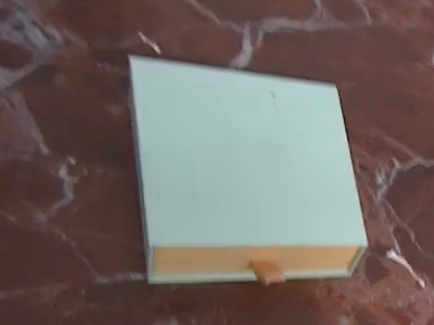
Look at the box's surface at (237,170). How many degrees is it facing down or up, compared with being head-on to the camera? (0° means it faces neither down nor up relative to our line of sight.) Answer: 32° up
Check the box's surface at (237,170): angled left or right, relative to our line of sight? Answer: right
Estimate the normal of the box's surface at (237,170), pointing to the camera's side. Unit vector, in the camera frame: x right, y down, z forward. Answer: (0.13, -0.54, -0.83)
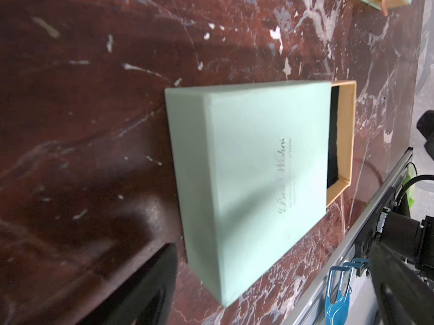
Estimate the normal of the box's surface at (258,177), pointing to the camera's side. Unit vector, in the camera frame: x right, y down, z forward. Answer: (0.55, 0.24, -0.80)
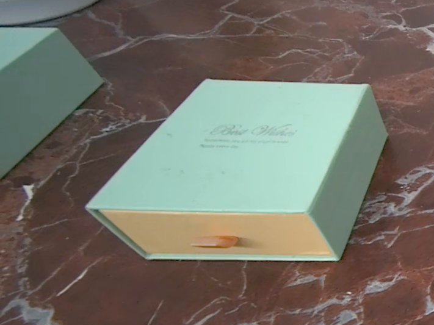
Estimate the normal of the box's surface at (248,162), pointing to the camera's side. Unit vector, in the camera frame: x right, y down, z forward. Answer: (-0.44, -0.71, -0.55)
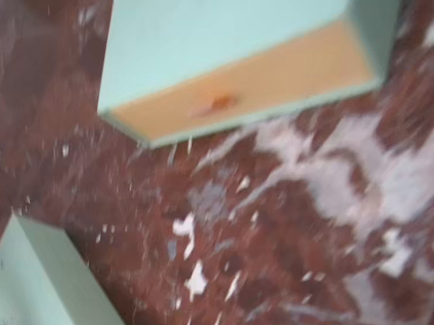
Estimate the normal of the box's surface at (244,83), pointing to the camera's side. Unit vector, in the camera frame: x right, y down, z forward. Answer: (-0.10, 0.93, -0.35)
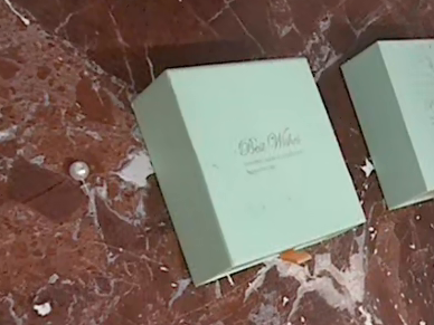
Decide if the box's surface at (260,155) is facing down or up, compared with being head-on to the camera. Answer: up
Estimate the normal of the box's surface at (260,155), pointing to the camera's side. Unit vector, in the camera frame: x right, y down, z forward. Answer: (0.53, -0.35, -0.77)
